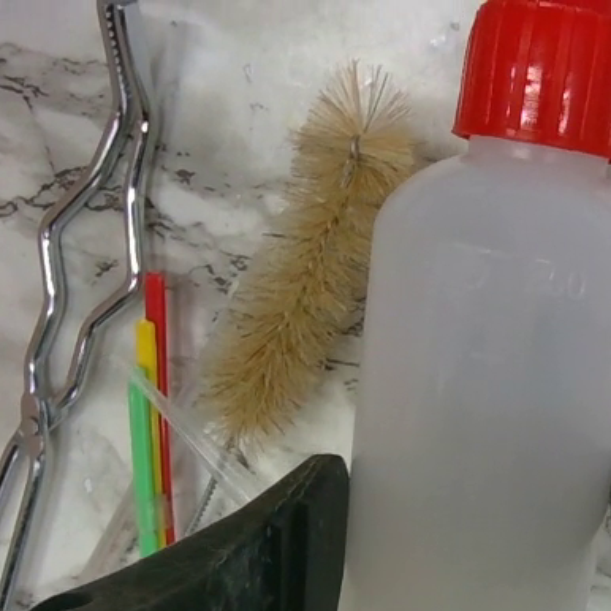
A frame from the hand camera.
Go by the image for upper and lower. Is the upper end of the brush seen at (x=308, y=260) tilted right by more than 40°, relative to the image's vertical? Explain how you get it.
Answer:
Ends: upper (x=387, y=73); lower (x=232, y=442)
Result: No.
